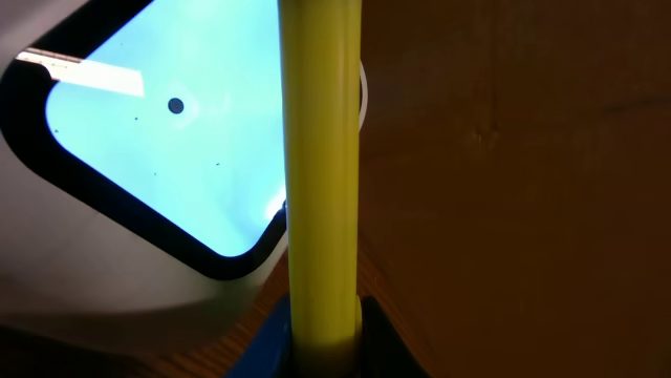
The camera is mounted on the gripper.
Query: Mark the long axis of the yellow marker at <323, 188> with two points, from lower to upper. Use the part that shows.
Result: <324, 376> and <321, 0>
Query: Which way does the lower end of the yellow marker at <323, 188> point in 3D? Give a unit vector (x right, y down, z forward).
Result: x=0.00, y=0.97, z=0.26
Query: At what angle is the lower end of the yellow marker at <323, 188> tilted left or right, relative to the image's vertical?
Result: 0°.
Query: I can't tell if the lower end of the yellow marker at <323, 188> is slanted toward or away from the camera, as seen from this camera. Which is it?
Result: Away.
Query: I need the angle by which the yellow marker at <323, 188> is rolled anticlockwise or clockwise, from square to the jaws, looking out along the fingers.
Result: 0°.
